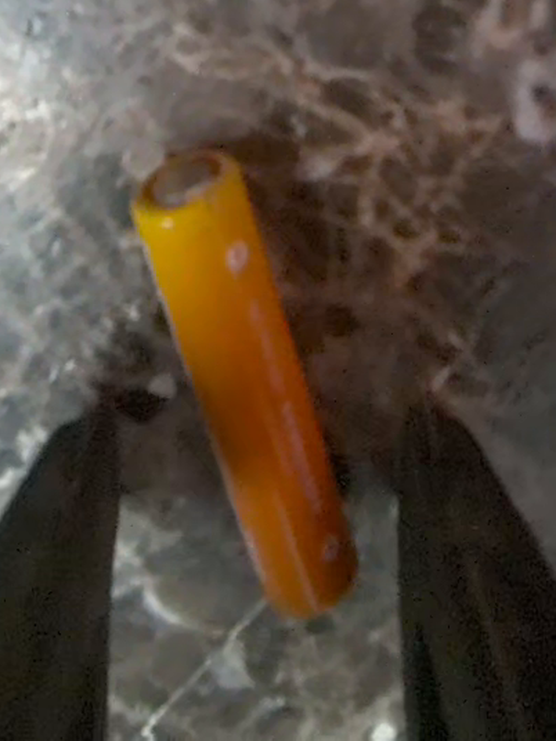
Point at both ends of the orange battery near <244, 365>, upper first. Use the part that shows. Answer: <181, 155> and <319, 613>
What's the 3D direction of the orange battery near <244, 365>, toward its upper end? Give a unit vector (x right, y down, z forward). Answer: (-0.25, -0.76, -0.60)
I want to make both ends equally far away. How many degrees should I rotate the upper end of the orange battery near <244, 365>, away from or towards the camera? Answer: Turn it away from the camera by 38°
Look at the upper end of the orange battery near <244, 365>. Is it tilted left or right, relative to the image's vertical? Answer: Left
